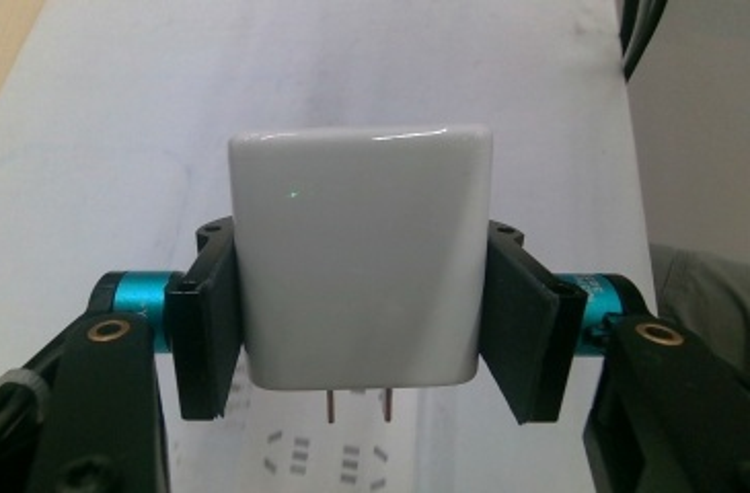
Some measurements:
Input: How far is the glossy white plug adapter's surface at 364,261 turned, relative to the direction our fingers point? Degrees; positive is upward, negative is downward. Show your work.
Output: Normal (right, down, forward): x=0.10, y=0.26, z=-0.96
Fingers: x=-0.13, y=-0.30, z=0.95
Result: 2
